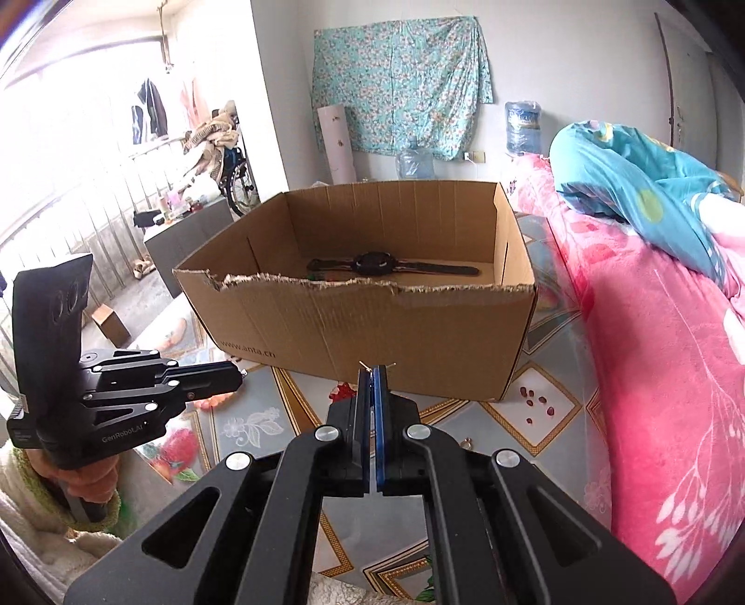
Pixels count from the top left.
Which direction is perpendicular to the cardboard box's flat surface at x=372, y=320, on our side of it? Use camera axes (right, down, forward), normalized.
x=-0.28, y=0.64, z=-0.71
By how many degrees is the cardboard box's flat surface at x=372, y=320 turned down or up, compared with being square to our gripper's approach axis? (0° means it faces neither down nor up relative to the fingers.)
28° down.
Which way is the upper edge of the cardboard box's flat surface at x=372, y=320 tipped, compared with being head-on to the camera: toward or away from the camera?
Toward.
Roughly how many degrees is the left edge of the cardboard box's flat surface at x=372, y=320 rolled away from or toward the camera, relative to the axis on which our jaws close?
17° away.
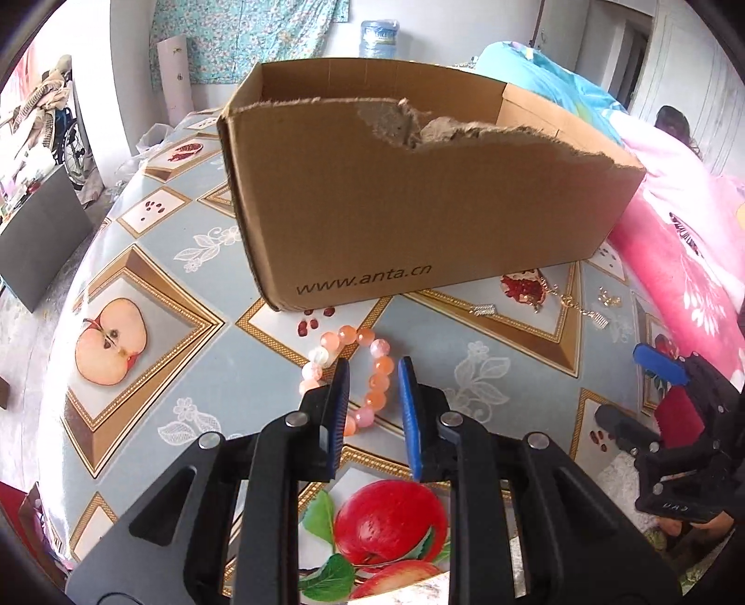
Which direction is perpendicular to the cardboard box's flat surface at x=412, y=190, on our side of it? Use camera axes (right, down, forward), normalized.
x=0.28, y=0.81, z=-0.52
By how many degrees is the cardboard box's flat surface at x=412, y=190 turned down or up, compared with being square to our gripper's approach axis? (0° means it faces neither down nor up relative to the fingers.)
41° down.
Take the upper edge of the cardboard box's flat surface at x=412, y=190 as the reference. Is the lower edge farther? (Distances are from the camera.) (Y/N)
Y
